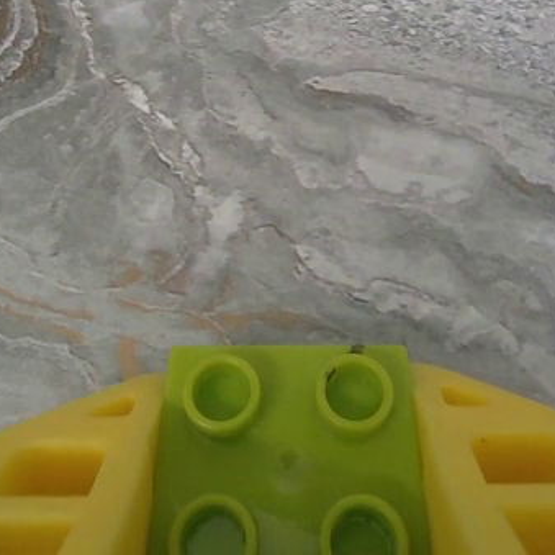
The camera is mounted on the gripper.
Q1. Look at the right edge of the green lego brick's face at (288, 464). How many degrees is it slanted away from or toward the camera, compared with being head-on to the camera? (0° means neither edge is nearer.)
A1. 1° toward.

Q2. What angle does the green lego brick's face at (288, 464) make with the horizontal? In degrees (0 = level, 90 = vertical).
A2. 6°.

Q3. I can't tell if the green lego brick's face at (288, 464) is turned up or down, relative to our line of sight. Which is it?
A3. Up.

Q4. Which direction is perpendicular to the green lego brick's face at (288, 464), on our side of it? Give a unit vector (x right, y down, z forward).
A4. x=-0.03, y=-0.42, z=-0.91

